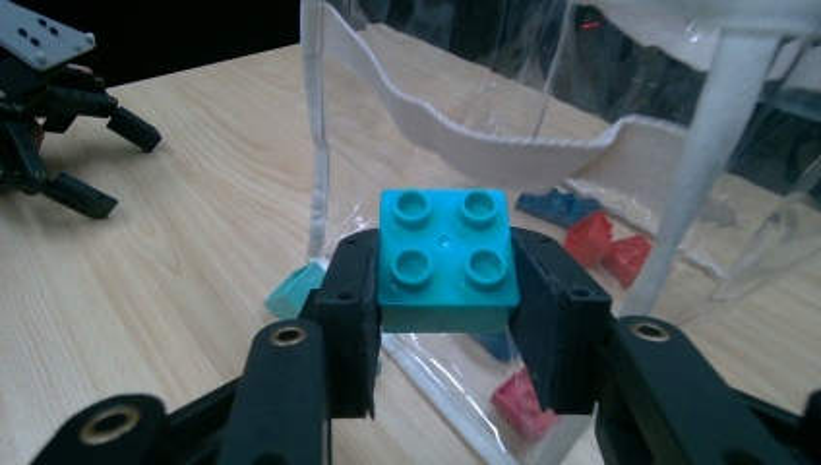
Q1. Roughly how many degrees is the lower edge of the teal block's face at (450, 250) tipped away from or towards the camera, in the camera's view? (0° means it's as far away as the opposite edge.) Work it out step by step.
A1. Normal (right, down, forward): (-0.01, -0.55, -0.84)
Result: 31° towards the camera

